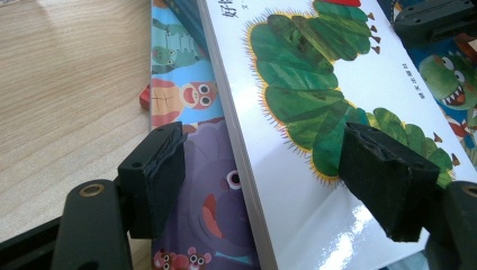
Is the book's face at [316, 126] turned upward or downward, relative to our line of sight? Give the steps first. Normal (right, down, forward): x=0.28, y=-0.36, z=-0.89
Result: Upward
